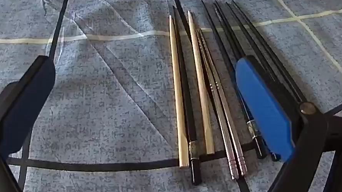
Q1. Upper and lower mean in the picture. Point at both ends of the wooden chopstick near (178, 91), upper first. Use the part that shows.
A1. (170, 15) and (183, 167)

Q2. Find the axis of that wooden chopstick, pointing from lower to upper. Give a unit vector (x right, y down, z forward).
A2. [-0.06, -0.82, 0.57]

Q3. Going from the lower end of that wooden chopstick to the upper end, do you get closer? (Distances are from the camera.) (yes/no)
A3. no

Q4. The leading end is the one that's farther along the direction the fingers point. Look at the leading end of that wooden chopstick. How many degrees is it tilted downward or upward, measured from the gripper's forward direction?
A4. 14 degrees up

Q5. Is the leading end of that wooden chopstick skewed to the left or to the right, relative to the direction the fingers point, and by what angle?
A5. 2 degrees right

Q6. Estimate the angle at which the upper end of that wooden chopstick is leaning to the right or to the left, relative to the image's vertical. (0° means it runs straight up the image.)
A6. 5 degrees left

